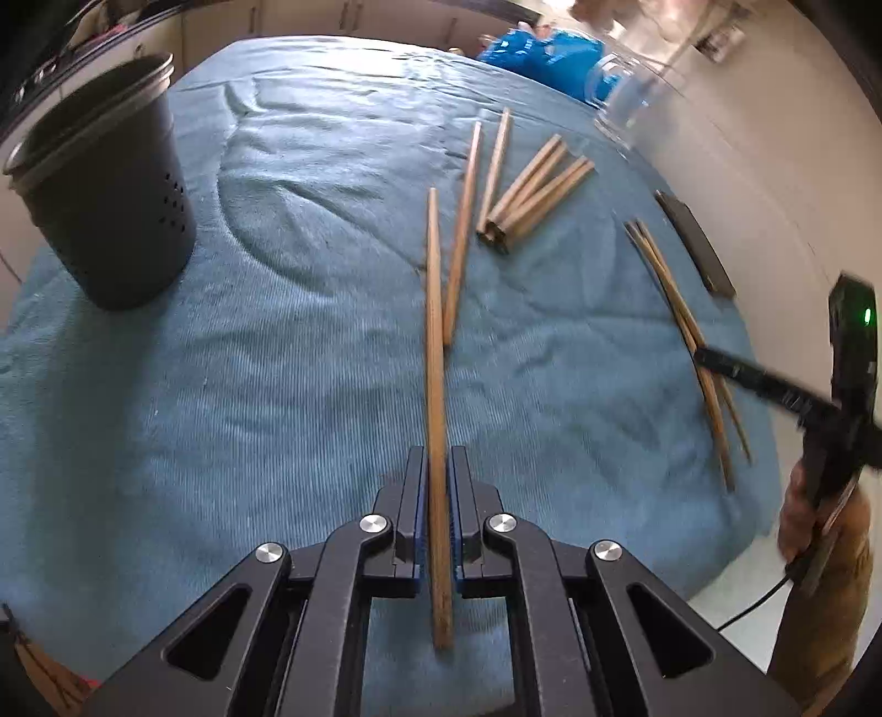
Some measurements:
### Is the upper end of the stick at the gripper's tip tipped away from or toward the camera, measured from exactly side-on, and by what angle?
away from the camera by 28°

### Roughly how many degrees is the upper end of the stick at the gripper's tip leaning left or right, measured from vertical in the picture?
left by 1°

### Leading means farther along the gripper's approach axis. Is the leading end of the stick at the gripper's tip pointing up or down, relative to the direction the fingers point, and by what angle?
up by 50°

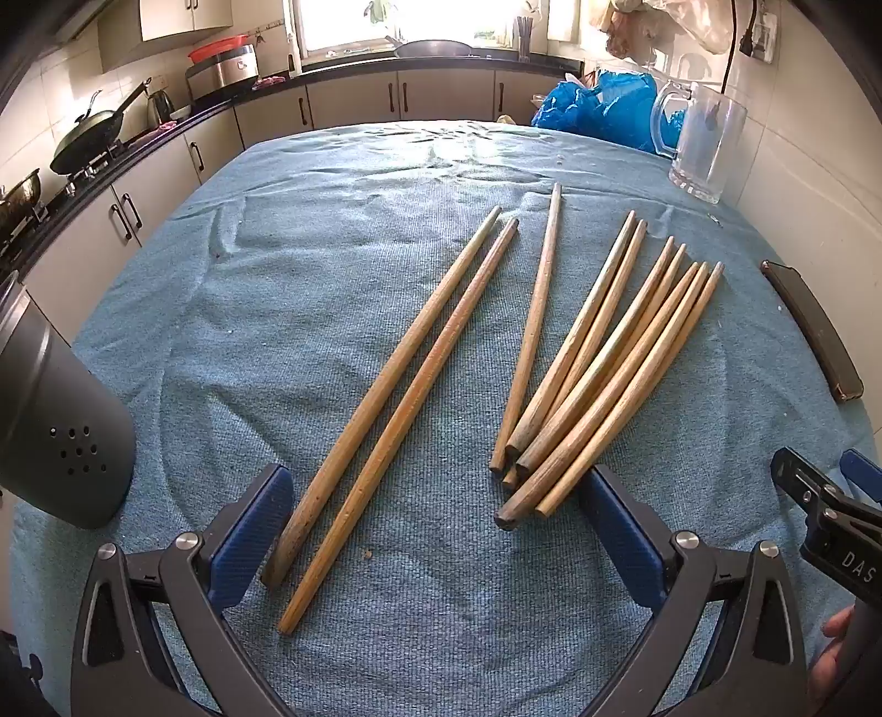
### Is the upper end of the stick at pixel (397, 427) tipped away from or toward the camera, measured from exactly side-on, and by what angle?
away from the camera by 34°

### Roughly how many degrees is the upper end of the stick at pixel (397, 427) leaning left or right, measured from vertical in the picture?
right by 29°

